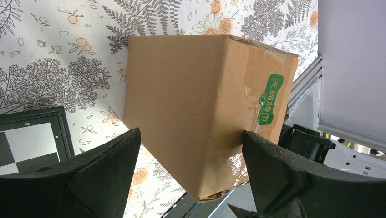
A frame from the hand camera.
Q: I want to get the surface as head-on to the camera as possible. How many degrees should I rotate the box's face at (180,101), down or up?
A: Turn it down by 3°.
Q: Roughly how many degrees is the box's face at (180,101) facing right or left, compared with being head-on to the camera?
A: Left by 57°.
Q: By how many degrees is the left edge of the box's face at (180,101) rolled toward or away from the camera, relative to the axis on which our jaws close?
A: Away by 53°.
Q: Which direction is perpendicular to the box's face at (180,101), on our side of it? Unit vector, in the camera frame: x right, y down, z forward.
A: (-0.80, 0.00, -0.60)
